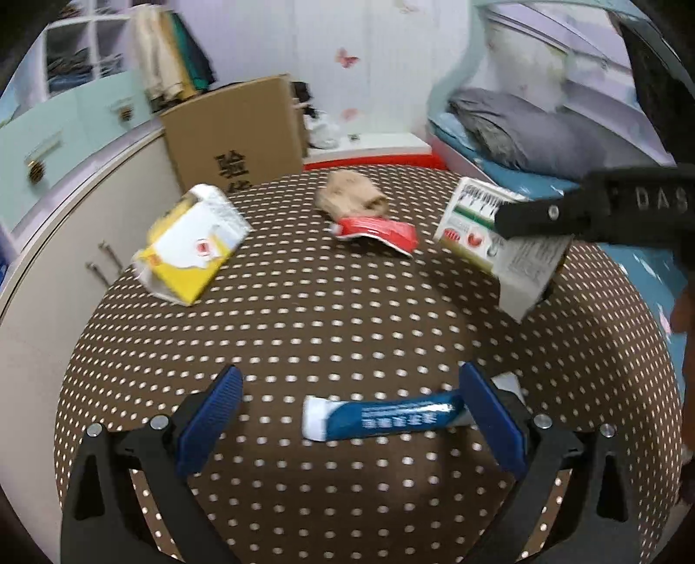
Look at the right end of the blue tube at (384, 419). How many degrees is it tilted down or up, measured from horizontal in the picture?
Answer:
up by 5°
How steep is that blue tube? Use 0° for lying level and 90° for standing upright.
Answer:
5°
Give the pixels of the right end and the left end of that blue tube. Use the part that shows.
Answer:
(466, 407) and (301, 422)
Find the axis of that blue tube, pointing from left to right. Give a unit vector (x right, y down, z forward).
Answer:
[0.99, -0.11, -0.10]
